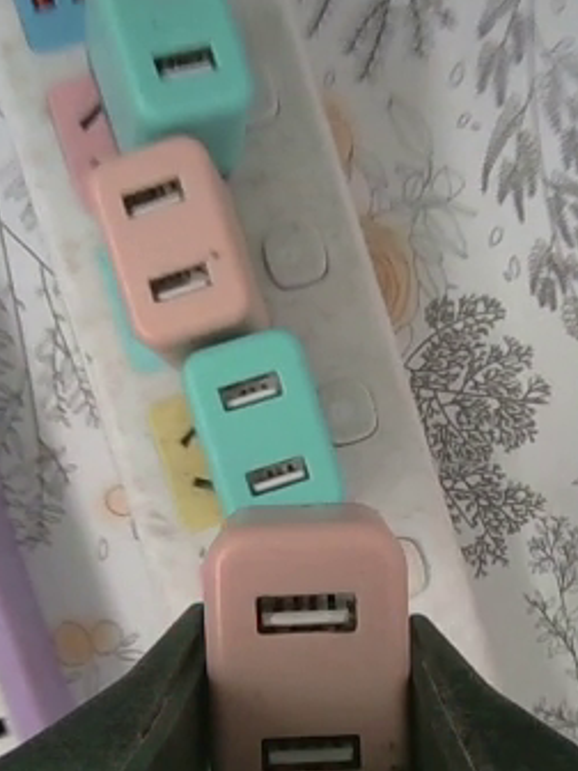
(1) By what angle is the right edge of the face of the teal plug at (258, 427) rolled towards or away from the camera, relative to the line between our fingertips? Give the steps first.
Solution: Normal (right, down, forward): x=0.04, y=-0.11, z=-0.99
Line between the fingertips: x=1.00, y=0.00, z=-0.04
Result: 5° away
